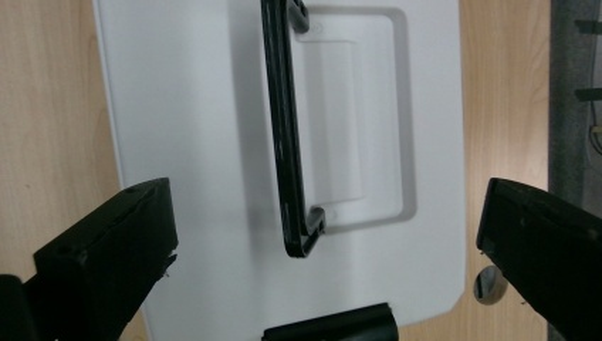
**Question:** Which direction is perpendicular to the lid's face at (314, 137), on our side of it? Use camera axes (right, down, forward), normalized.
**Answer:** [0.25, 0.08, -0.97]

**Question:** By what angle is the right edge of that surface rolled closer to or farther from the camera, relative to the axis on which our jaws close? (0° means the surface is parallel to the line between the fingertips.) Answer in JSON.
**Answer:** {"direction": "farther", "degrees": 14}

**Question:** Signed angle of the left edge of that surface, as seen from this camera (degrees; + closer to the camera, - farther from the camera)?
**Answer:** 17

